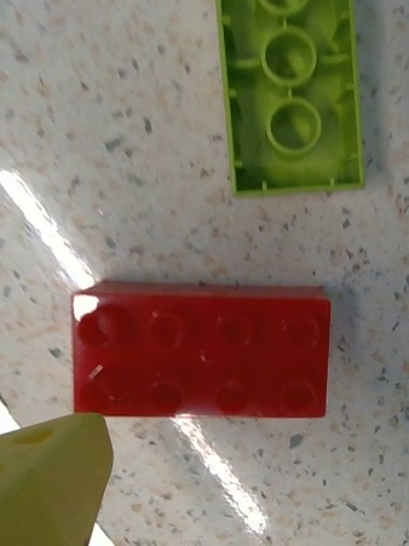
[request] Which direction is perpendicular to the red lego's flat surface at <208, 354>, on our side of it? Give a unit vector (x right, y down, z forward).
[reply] x=-0.15, y=0.12, z=-0.98
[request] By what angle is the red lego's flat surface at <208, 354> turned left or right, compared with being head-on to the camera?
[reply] 8° left
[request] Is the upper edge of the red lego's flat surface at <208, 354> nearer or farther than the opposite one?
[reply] Nearer
